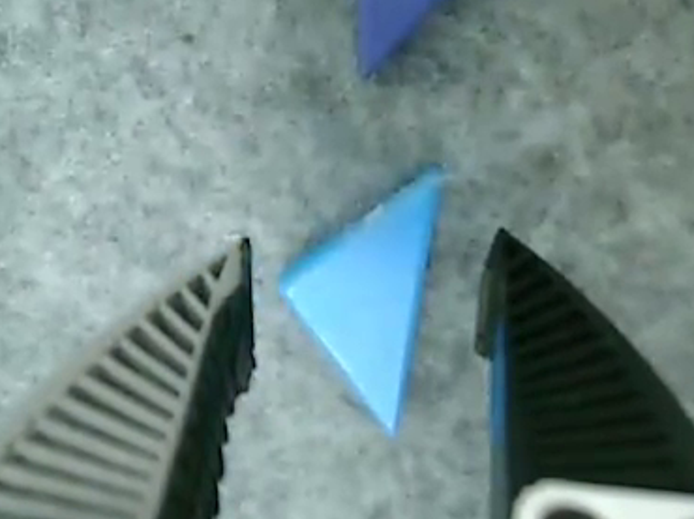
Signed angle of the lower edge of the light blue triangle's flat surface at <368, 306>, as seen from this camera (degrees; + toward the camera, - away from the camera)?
-21

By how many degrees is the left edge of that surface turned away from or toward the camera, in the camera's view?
away from the camera by 2 degrees

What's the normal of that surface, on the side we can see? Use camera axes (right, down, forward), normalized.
(-0.05, 0.30, -0.95)

